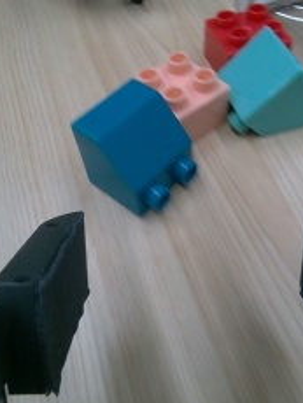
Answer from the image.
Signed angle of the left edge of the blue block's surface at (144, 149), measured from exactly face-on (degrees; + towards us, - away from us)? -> 23
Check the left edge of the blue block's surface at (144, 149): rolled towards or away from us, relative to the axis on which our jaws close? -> towards
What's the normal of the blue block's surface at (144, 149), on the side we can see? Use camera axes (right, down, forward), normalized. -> [0.40, 0.02, -0.92]
